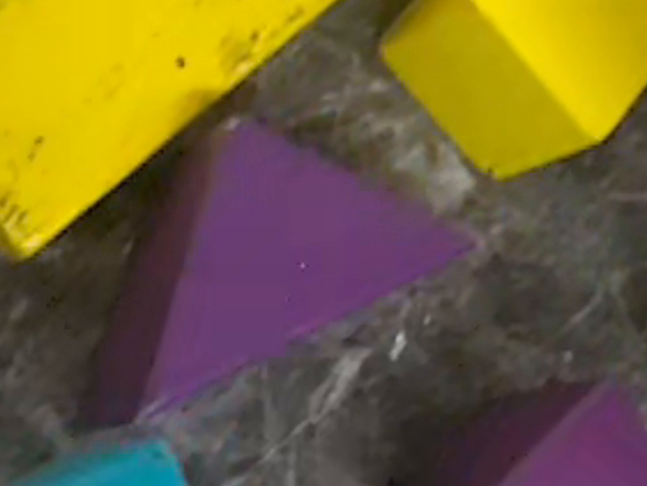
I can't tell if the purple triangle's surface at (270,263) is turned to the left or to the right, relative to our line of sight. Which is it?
Right
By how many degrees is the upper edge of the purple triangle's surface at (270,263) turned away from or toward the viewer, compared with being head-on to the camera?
8 degrees away
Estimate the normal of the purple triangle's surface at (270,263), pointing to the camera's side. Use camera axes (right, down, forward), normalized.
x=0.43, y=-0.14, z=-0.89
